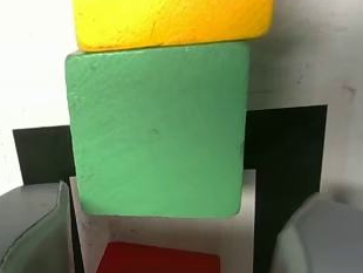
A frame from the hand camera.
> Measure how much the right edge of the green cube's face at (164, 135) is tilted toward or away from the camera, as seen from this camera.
6° toward the camera
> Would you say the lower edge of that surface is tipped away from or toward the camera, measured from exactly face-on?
Away from the camera
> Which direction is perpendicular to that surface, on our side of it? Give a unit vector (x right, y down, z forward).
[-0.07, 0.28, -0.96]
